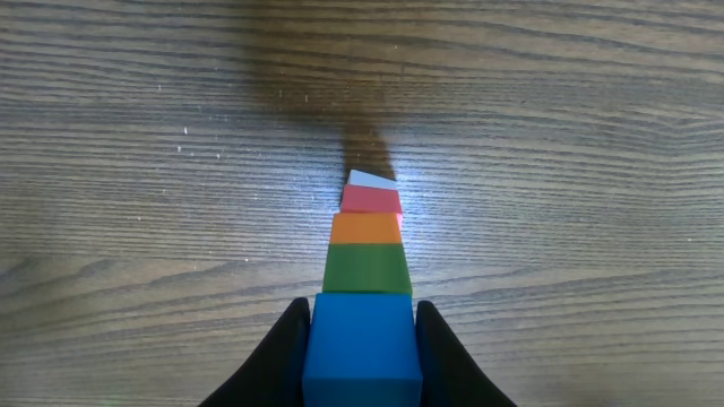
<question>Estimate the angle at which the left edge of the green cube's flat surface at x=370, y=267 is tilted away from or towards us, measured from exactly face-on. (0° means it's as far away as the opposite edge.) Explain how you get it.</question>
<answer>Normal (right, down, forward): x=0.01, y=-0.92, z=-0.40
Result: 2° towards</answer>
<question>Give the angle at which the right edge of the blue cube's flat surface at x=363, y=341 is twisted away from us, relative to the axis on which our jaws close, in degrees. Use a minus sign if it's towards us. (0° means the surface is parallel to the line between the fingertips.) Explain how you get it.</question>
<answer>Normal (right, down, forward): x=-0.01, y=-0.84, z=-0.55
Line between the fingertips: x=1.00, y=0.02, z=0.00
Result: -2</answer>
